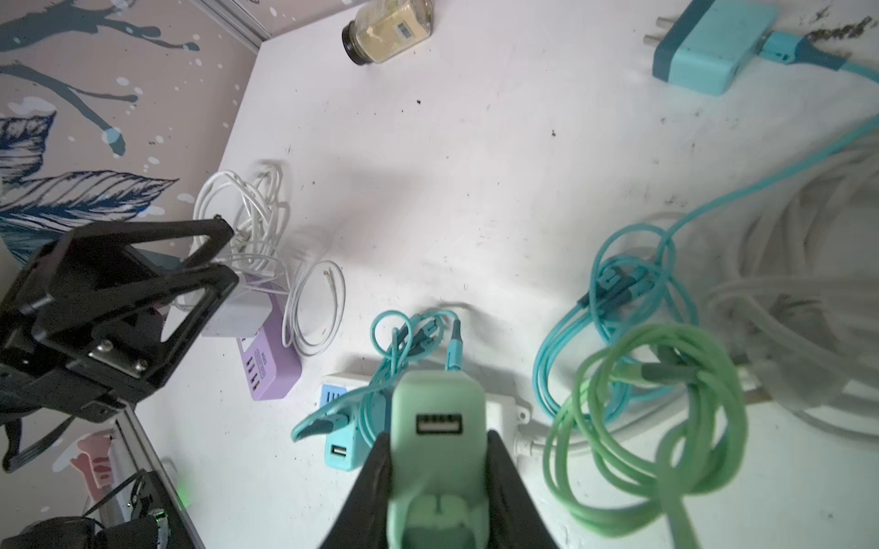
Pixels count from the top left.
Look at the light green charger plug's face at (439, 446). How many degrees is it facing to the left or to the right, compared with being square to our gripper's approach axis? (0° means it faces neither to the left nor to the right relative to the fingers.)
1 deg to the left.
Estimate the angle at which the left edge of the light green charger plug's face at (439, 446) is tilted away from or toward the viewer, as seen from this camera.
0 deg.
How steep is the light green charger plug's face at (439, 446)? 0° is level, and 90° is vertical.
31 deg.
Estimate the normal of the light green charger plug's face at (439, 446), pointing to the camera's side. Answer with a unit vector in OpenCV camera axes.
[0.01, -0.29, -0.96]
